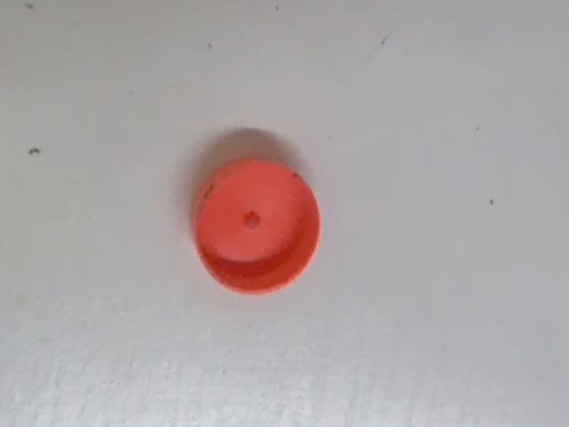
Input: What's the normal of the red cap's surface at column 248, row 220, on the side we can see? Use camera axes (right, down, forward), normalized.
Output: x=0.25, y=0.23, z=-0.94
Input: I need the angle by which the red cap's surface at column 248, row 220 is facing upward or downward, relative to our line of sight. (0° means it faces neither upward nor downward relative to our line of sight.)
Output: down by 14°
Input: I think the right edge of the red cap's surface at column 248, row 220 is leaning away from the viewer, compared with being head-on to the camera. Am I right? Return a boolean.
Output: true
